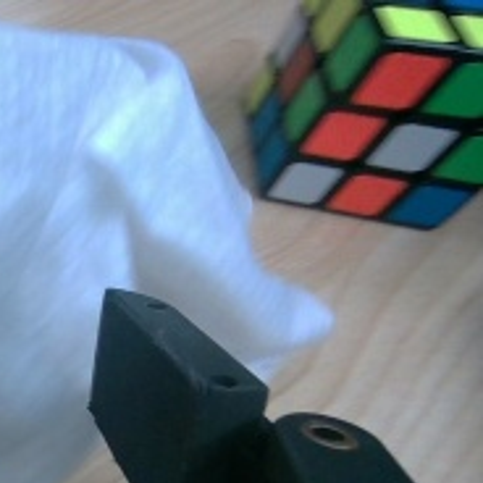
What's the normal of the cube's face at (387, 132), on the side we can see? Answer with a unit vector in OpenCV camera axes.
[0.09, 0.69, -0.72]

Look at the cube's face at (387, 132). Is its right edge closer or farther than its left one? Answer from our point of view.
Farther

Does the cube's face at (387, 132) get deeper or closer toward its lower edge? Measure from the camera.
Deeper

